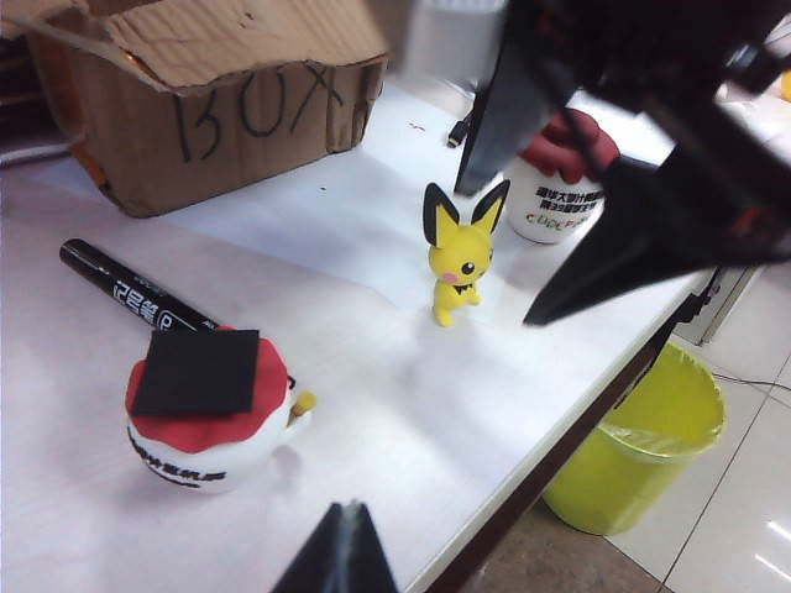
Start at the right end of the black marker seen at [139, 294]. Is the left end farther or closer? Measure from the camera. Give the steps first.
Ends: left [62, 245]; right [208, 338]
Axis, right to left (right, down, forward): (-0.81, -0.40, 0.42)
Result: Farther.

